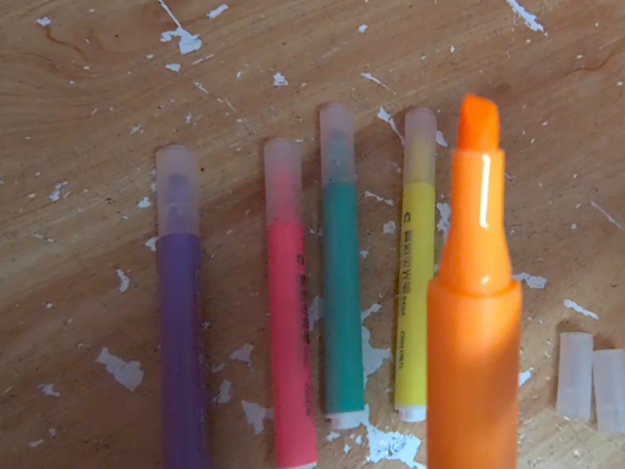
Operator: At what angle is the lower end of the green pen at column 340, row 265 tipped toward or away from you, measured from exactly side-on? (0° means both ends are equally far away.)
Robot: 14 degrees toward
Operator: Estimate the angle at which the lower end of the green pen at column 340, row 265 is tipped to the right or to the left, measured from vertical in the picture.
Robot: 2 degrees right
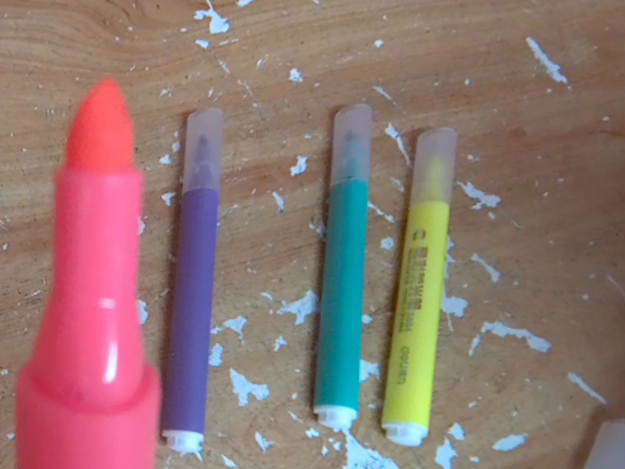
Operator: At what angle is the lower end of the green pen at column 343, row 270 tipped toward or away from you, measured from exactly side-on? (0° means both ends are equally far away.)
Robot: 25 degrees toward
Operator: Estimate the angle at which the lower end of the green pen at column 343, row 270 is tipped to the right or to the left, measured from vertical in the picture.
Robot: 4 degrees left
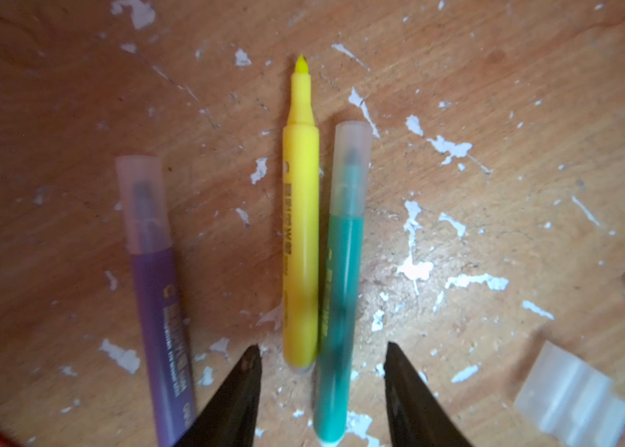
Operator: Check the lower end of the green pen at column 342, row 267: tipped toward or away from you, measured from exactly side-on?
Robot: Away
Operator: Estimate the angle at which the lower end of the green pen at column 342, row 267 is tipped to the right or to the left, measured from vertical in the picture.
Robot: 5 degrees left
